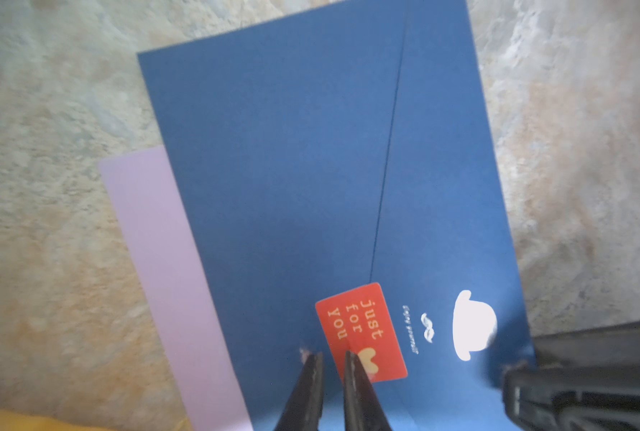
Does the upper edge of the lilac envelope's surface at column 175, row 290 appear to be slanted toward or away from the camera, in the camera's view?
Toward.

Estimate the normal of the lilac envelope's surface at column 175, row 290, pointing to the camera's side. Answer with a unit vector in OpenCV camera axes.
(0.00, 0.08, -1.00)

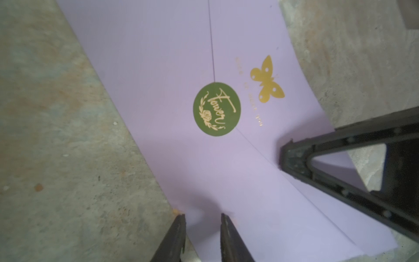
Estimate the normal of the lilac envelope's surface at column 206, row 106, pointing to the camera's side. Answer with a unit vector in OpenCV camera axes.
(0.28, 0.01, -0.96)

